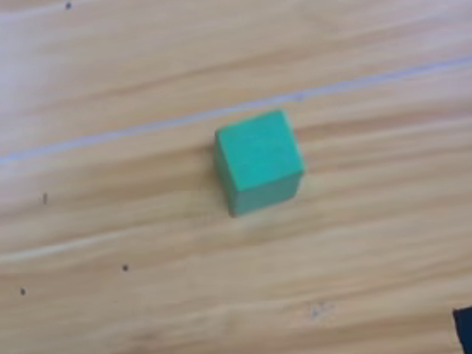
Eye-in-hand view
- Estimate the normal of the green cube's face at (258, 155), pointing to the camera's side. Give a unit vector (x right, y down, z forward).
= x=0.03, y=-0.38, z=-0.93
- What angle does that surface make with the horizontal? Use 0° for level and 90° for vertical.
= 2°
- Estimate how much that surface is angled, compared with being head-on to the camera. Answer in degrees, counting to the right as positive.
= 4
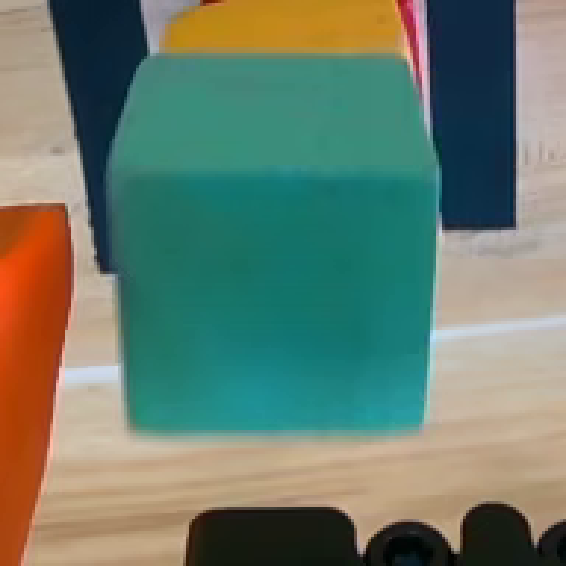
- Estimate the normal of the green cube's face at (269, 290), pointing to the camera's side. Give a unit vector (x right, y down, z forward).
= x=0.00, y=0.49, z=-0.87
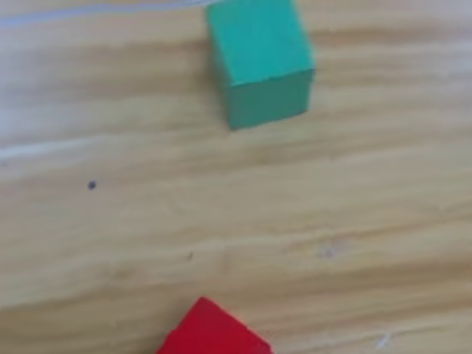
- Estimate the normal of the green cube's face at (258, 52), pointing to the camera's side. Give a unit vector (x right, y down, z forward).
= x=-0.01, y=-0.39, z=-0.92
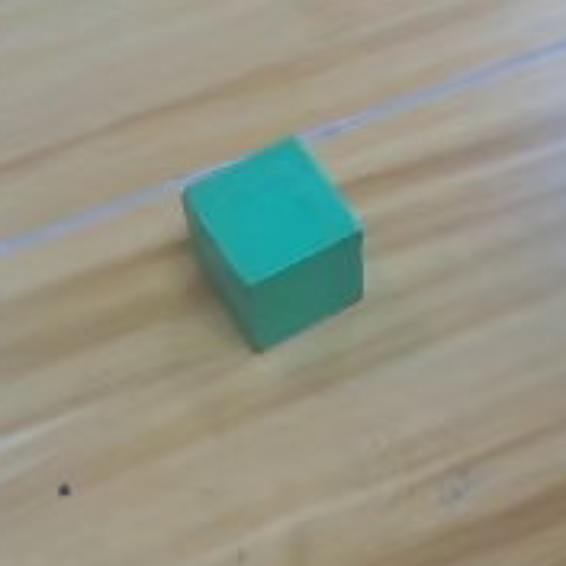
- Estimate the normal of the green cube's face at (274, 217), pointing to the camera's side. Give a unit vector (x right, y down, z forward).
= x=-0.07, y=-0.51, z=-0.86
